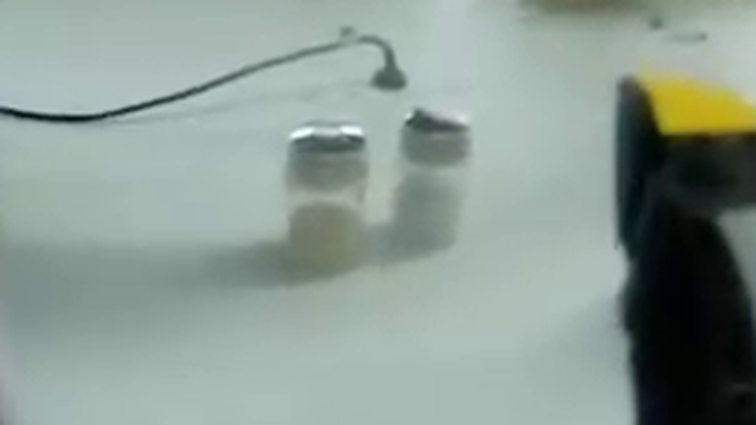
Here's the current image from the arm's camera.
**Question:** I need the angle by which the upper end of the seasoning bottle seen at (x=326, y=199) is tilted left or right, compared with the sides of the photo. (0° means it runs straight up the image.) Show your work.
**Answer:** Ends: upper (x=325, y=124); lower (x=327, y=274)
Result: left by 1 degree

